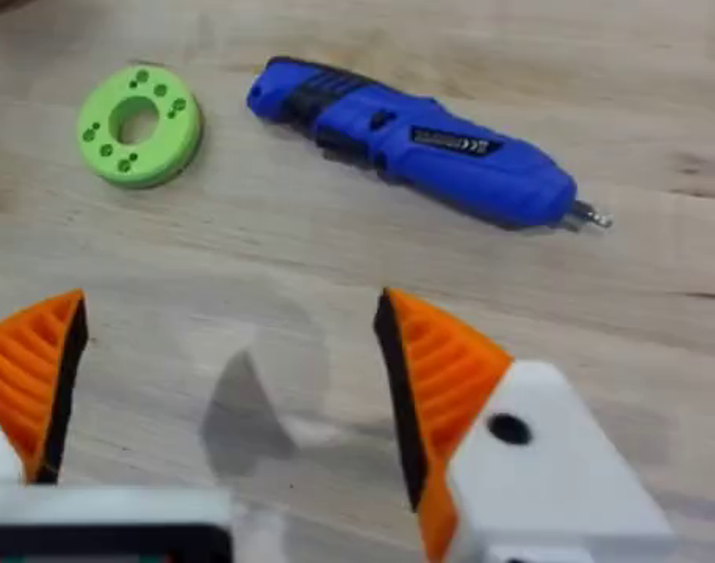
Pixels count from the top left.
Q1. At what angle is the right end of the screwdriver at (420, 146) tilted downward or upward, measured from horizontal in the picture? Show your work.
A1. Ends: right (610, 226); left (254, 77)
Result: Downward by 23 deg

